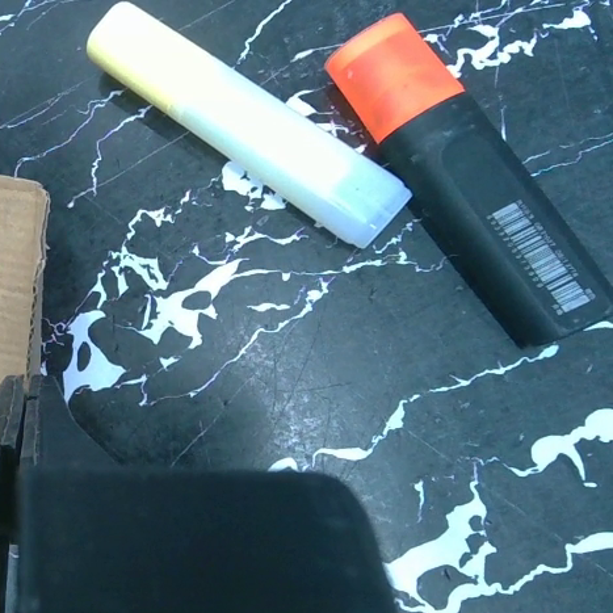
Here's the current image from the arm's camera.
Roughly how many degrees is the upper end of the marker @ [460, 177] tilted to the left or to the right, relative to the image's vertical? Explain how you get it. Ends: upper [360, 32]; lower [568, 335]
Result: to the left by 34 deg
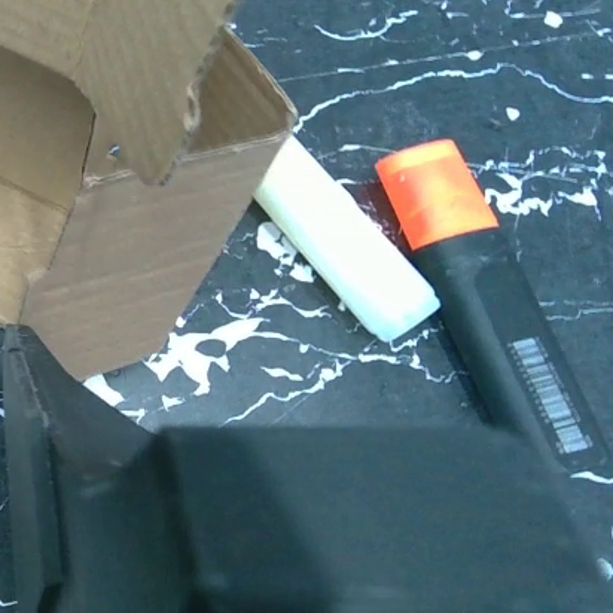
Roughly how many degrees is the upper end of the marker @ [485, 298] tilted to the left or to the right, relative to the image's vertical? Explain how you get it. Ends: upper [412, 146]; lower [570, 472]
Result: to the left by 26 deg
